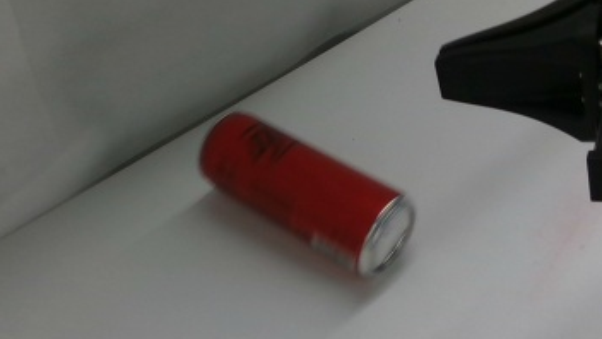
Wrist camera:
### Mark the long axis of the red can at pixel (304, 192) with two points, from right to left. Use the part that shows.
(400, 250) and (208, 134)

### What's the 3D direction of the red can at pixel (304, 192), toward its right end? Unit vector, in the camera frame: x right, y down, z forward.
(0.77, 0.45, -0.45)

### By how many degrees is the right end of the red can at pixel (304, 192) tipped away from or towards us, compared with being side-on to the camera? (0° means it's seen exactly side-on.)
Towards us by 27°.

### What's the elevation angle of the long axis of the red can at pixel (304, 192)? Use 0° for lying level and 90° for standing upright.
2°.

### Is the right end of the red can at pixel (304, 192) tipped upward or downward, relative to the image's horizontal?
Downward.

